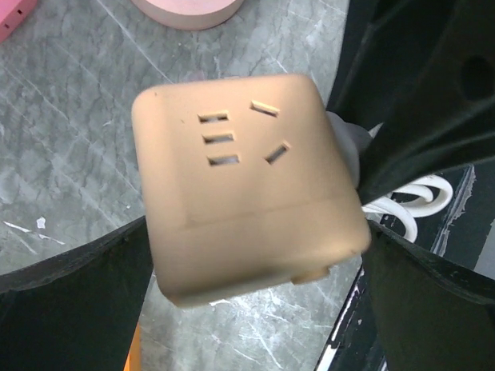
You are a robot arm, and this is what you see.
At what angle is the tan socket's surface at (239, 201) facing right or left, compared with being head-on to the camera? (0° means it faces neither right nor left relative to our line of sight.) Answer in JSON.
{"direction": "right", "degrees": 6}
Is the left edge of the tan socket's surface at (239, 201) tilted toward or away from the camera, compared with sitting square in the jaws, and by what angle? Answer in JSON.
{"direction": "toward", "degrees": 11}
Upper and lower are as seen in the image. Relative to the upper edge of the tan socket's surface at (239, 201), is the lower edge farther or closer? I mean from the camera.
Closer.
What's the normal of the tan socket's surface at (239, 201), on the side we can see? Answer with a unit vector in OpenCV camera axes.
x=0.12, y=-0.35, z=-0.93
